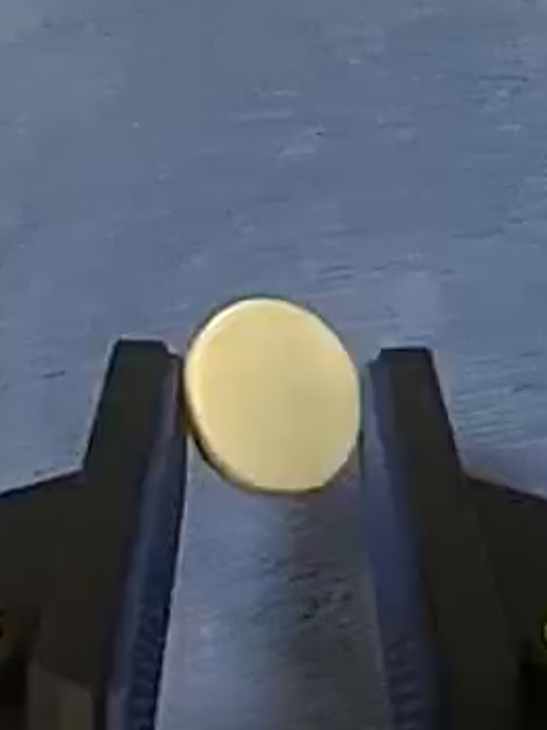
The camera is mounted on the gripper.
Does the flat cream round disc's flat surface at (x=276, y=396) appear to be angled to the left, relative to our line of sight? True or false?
false
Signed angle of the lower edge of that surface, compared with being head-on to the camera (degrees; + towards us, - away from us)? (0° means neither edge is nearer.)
10
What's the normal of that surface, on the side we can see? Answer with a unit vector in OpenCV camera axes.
[0.20, -0.20, -0.96]
